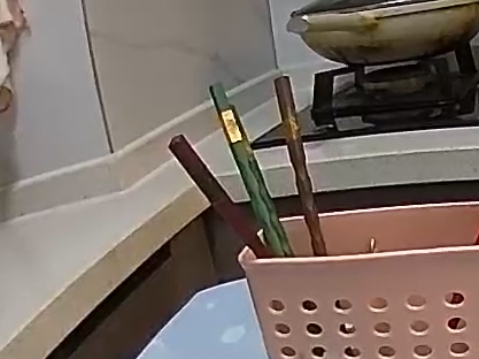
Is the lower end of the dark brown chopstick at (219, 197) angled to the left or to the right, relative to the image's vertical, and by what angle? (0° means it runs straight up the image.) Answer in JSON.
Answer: {"direction": "right", "degrees": 39}
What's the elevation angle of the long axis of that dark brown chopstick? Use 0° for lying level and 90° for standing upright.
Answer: 64°
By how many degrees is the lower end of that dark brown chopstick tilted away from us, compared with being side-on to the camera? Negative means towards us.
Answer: 25
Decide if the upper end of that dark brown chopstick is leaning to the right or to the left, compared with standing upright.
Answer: left
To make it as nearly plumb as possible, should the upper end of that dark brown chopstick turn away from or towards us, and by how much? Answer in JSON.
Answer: {"turn": "away", "degrees": 12}
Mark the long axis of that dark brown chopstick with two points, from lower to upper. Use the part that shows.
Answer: (267, 256) and (172, 138)
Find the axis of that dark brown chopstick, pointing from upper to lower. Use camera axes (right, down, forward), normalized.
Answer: [0.56, 0.71, 0.42]
